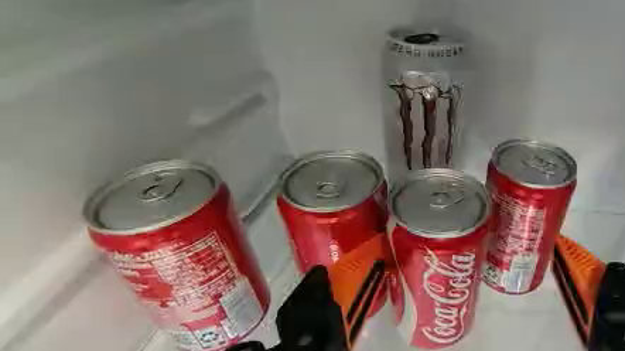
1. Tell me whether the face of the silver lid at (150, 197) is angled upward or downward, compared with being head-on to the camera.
Upward.
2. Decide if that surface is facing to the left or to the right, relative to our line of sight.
To the left.
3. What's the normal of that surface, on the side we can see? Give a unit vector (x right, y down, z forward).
[-0.17, -0.77, -0.61]
